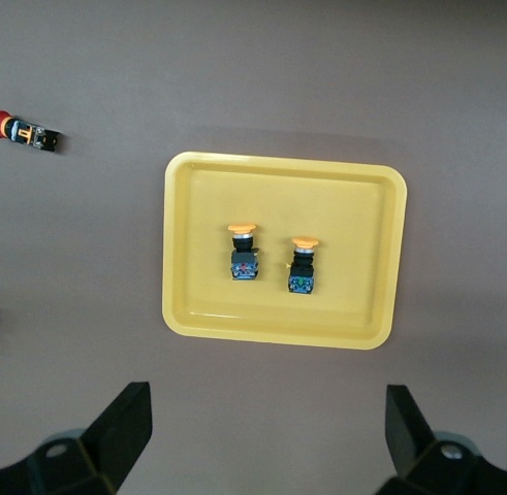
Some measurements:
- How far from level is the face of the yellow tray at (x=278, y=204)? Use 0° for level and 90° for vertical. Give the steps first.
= Normal (right, down, forward): x=-0.14, y=0.15, z=-0.98
Up: x=-0.14, y=0.15, z=-0.98
Result: 0°.
